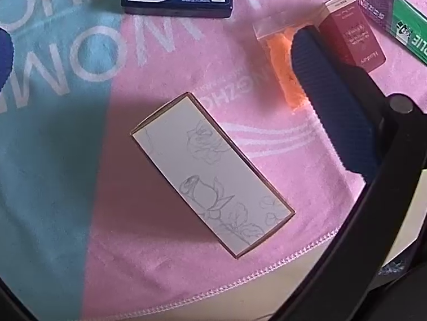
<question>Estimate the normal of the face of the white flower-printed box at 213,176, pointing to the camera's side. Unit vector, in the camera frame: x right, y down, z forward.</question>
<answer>x=0.07, y=0.03, z=-1.00</answer>
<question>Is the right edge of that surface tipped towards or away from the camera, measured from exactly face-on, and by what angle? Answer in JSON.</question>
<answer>{"direction": "away", "degrees": 4}</answer>
